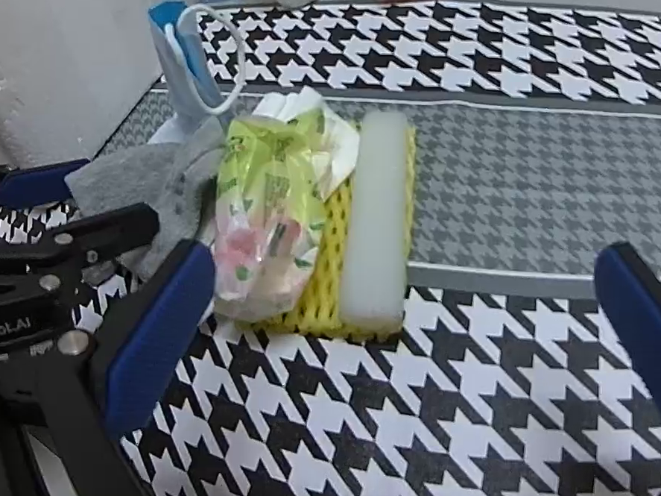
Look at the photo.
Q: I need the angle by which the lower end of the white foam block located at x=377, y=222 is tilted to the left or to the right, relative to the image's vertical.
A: 3 deg left
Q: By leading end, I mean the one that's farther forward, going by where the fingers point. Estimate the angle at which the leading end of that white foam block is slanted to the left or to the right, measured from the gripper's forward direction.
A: 0 deg
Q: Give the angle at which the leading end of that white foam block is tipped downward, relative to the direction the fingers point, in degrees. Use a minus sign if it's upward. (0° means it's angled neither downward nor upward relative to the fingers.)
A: -24
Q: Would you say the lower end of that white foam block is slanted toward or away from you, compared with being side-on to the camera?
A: toward
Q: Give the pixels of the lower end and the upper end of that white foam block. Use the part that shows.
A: x=372, y=331 and x=383, y=112
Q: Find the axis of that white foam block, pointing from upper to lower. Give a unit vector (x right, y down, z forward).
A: [-0.11, 0.83, -0.55]
